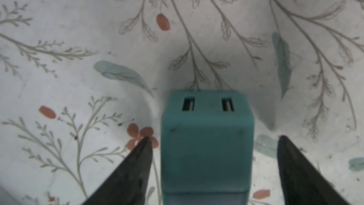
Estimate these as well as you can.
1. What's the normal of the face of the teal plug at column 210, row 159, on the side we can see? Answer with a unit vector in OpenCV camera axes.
[-0.10, 0.38, -0.92]
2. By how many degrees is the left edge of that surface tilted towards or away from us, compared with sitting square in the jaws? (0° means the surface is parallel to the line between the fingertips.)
3° towards
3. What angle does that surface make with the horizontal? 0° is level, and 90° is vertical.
9°
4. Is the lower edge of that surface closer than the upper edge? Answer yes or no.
No
